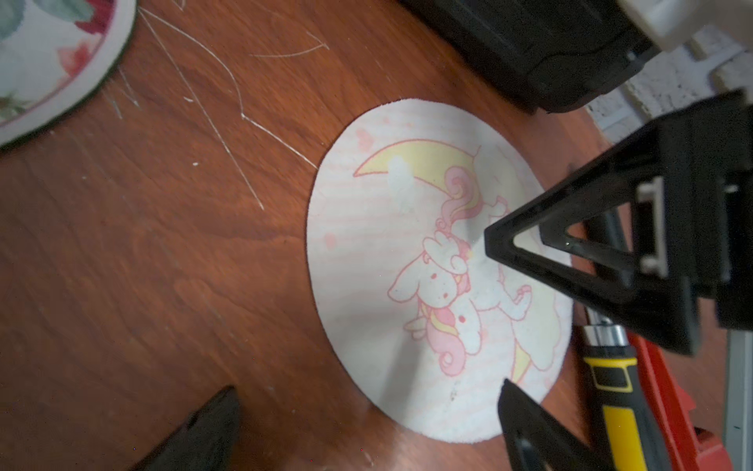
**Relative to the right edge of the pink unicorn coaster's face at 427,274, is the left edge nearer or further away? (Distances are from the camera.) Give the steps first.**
Normal (right, down, forward): (0.38, -0.26, -0.89)
Result: nearer

